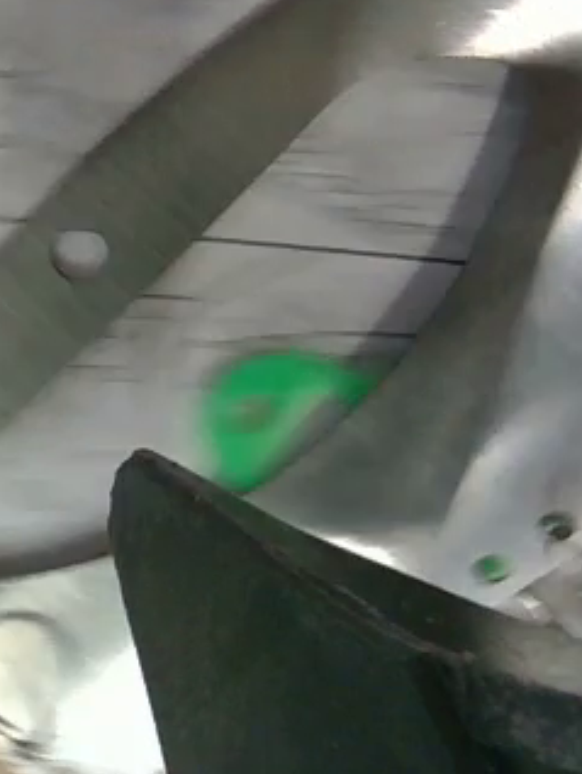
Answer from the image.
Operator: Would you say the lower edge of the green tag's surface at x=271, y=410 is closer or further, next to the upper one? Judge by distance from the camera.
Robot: further
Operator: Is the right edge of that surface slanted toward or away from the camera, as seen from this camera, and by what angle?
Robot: away by 4 deg
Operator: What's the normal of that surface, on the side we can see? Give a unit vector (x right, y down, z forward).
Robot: (0.08, 0.41, -0.91)
